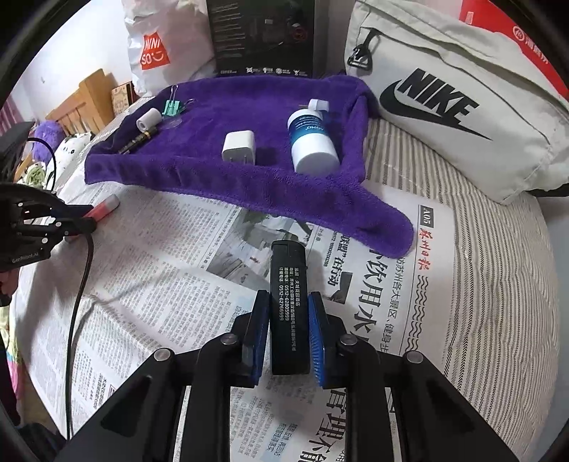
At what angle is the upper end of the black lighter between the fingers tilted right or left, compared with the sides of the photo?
0°.
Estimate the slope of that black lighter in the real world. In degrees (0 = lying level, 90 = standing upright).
2°.
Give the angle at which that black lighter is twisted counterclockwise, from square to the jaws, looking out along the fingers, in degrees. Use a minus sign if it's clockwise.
0
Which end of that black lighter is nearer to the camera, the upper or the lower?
Lower.
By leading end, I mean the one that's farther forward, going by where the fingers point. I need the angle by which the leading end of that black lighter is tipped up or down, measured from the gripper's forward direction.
47° up.
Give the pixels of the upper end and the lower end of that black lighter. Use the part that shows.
(288,240) and (288,375)
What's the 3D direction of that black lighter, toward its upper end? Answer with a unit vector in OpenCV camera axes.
(0.01, -0.86, 0.52)
